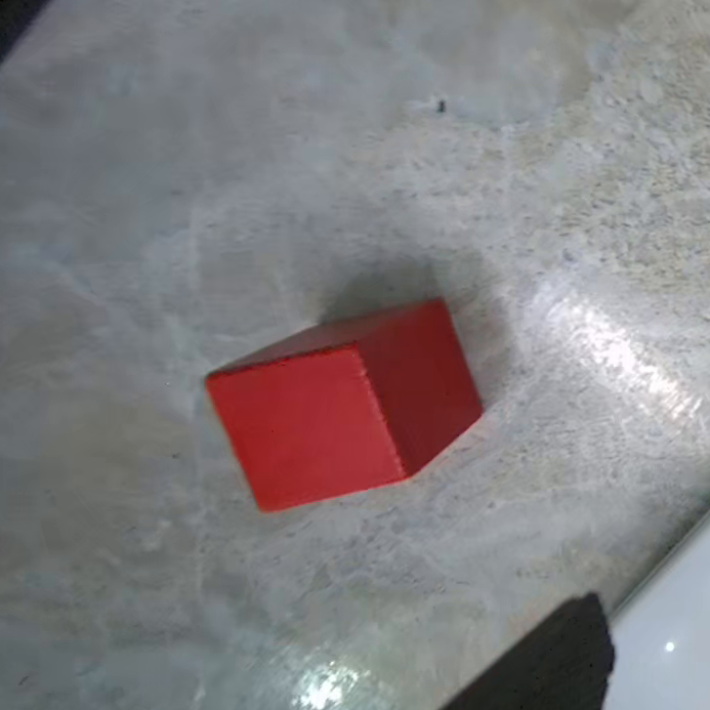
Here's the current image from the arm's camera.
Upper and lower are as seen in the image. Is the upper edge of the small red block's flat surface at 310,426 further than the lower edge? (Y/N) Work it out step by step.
Normal (right, down, forward): [-0.54, 0.35, -0.77]
Result: N
